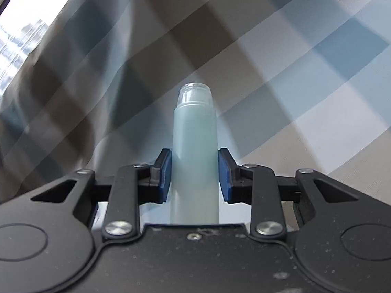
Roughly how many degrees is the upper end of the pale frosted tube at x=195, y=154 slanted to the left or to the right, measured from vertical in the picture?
1° to the left

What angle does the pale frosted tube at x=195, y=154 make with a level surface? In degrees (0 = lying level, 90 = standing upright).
9°

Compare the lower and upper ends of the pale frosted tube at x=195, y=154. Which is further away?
The upper end

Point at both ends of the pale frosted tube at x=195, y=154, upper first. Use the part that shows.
x=194, y=82 and x=196, y=224

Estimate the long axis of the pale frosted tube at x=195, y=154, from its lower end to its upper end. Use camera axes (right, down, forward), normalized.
[-0.02, -0.93, 0.37]

